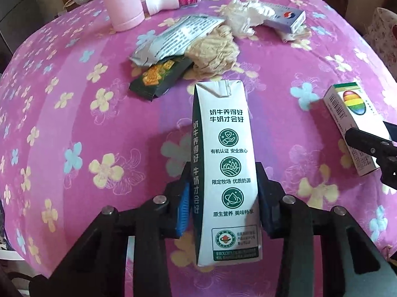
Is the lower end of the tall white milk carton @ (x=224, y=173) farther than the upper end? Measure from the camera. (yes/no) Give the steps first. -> Ends: lower (x=230, y=265); upper (x=218, y=80)
Axis, upper to lower (right, down, forward): [0.01, 0.95, -0.31]
Result: No
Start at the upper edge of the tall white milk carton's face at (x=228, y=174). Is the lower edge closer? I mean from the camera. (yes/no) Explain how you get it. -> Normal (right, down, forward): [-0.06, -0.31, -0.95]
Result: Yes
